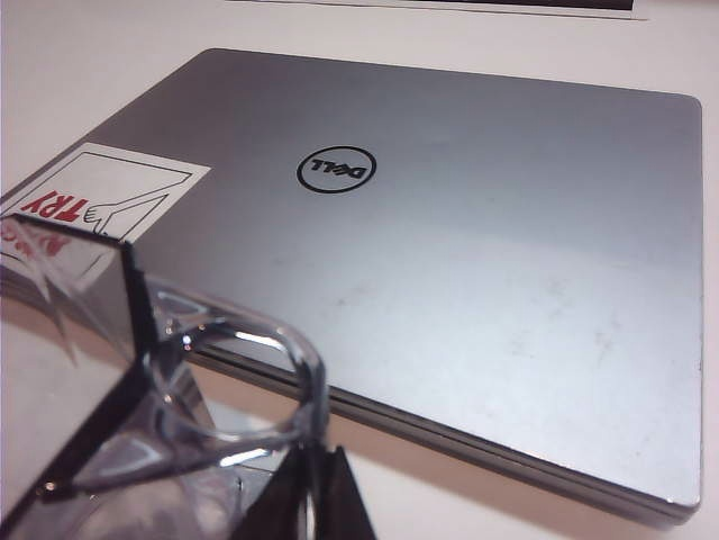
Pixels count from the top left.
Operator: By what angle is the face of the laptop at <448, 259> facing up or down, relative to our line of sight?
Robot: 45° up
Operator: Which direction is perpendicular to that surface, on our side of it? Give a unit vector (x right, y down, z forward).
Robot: (-0.10, -0.69, -0.72)
